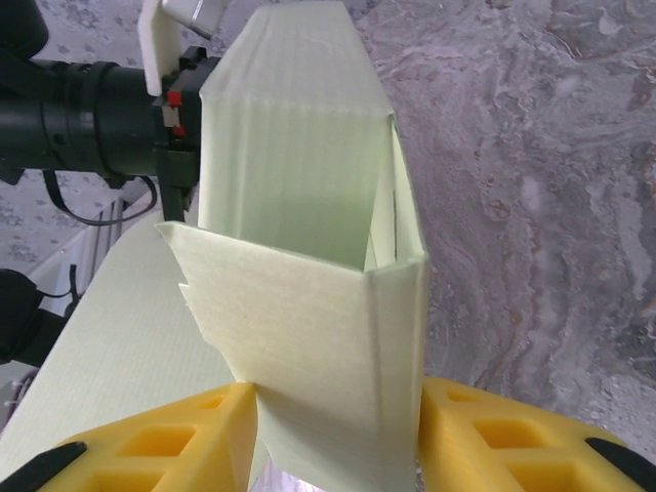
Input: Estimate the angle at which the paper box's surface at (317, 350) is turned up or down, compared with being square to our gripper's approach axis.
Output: 12° down
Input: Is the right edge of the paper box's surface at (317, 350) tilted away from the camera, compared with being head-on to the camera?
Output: no
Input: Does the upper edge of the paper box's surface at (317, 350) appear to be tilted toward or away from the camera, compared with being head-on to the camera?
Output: toward
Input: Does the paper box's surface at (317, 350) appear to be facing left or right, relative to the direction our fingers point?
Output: left
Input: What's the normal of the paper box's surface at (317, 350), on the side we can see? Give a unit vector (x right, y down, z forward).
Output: x=-0.42, y=0.55, z=-0.72
